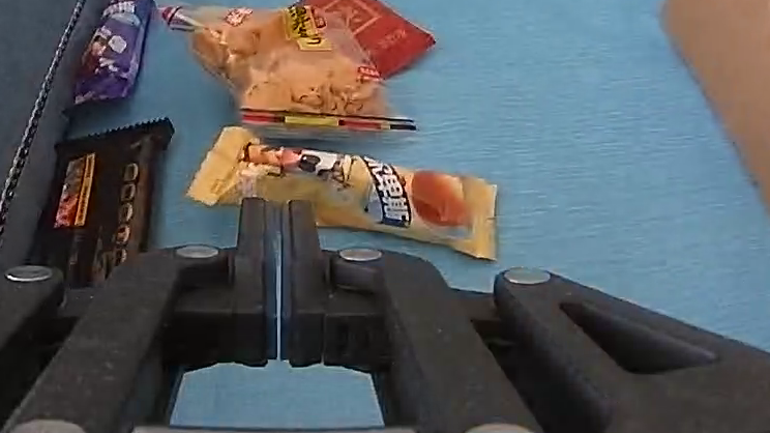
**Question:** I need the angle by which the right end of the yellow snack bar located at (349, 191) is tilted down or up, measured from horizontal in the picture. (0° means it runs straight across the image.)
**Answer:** 13° down

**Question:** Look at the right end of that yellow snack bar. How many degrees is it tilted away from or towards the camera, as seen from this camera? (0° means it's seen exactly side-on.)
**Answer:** 5° away

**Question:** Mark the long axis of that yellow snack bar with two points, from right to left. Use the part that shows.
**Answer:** (503, 224) and (196, 155)

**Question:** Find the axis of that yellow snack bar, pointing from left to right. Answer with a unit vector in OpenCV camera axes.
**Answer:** x=0.97, y=0.22, z=0.14

